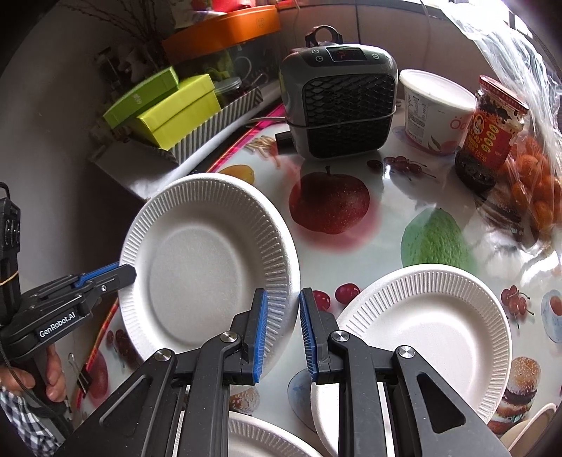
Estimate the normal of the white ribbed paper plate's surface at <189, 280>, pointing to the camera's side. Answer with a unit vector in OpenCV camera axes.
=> [-0.23, -0.32, -0.92]
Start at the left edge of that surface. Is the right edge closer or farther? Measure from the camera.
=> closer
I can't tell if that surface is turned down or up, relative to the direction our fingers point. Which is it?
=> up
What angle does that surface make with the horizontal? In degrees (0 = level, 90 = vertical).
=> 14 degrees
